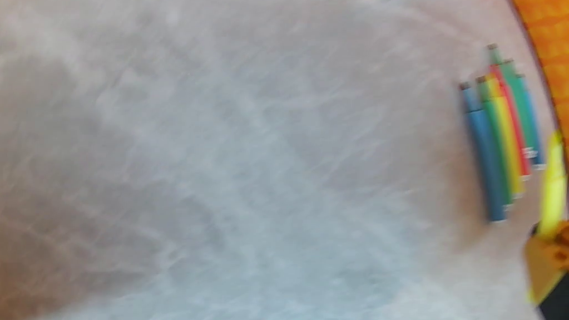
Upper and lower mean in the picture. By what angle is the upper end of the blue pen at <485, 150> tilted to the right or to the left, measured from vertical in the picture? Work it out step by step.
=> Ends: upper <466, 82>; lower <497, 220>
Result: 13° left
